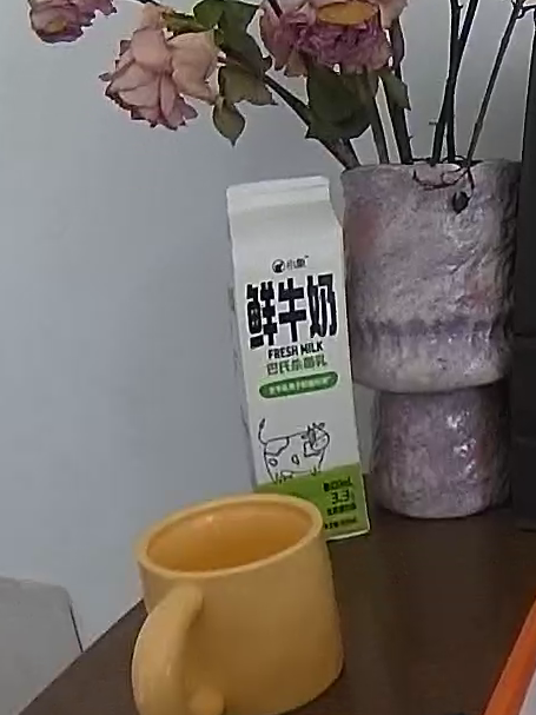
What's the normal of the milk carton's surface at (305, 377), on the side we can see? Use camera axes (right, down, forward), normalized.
x=0.13, y=0.15, z=-0.98
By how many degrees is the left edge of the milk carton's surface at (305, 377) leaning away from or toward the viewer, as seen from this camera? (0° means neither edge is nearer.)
10° toward the viewer.
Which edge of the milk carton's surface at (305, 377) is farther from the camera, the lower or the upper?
The lower edge.
